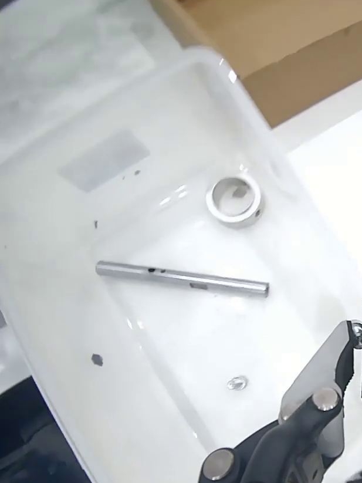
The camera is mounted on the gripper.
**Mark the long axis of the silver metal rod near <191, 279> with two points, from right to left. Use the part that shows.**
<268, 290> and <95, 266>

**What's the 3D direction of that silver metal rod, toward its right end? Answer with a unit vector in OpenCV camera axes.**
(0.86, 0.11, -0.50)

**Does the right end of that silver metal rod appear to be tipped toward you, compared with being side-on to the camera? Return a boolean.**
true

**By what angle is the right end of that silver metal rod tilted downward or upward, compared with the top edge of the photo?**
down by 8 deg

